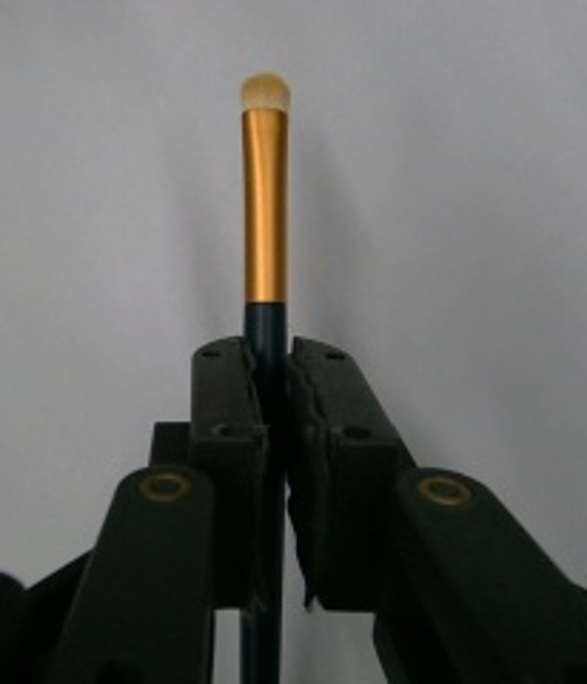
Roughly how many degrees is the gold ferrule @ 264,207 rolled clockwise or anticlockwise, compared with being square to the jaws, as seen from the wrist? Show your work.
Ends: upper 262,109; lower 266,301
Axis, lower to upper (right, down, forward): x=-0.02, y=-0.99, z=0.14
Fingers: x=-0.14, y=-0.29, z=0.95
Result: 1° anticlockwise
